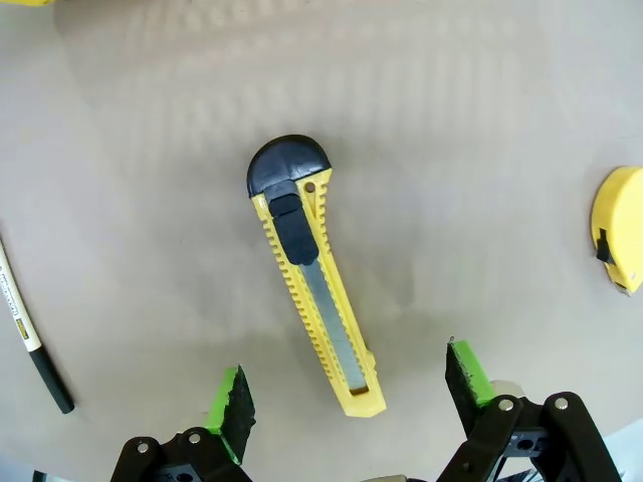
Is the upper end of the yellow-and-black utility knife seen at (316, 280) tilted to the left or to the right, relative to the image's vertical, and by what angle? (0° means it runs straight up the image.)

left by 20 deg

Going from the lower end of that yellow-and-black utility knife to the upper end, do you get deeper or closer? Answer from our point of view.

closer

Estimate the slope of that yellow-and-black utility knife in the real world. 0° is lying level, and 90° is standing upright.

3 deg

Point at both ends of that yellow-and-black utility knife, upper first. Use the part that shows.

(267, 141) and (366, 418)

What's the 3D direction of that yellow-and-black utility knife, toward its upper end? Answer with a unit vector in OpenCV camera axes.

[-0.31, -0.91, -0.26]

